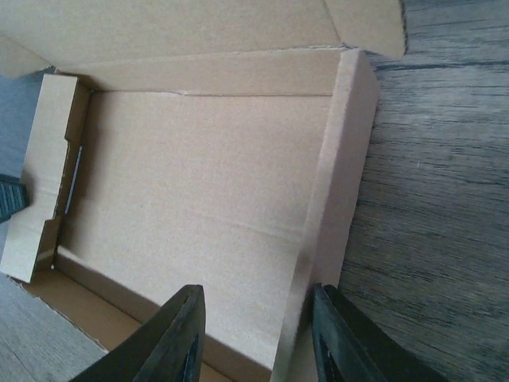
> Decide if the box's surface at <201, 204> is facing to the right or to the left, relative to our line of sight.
Left
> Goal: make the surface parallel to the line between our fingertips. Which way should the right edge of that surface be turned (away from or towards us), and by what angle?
Turn it 30° away from us
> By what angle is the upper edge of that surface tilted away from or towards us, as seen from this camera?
6° away
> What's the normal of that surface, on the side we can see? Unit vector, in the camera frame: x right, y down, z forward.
(-0.51, -0.12, -0.86)
